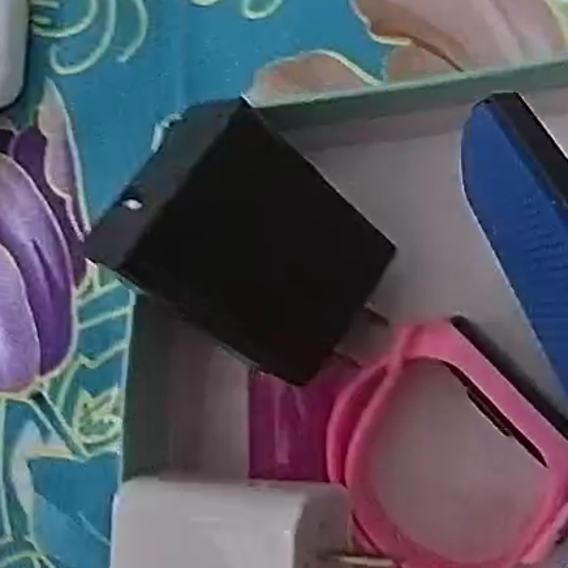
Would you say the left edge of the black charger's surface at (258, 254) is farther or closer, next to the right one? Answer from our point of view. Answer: closer
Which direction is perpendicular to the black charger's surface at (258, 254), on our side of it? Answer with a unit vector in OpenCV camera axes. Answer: [0.48, 0.21, -0.85]
